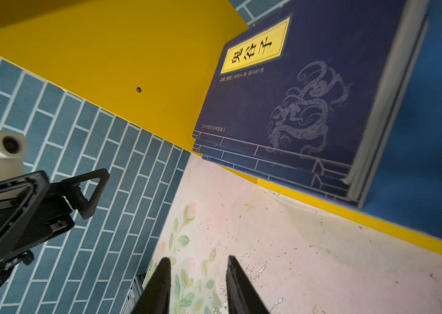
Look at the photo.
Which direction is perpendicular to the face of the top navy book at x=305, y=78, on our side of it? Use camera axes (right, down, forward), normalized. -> x=-0.74, y=-0.21, z=-0.64
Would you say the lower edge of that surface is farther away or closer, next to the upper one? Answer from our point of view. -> closer
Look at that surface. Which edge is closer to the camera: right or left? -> right
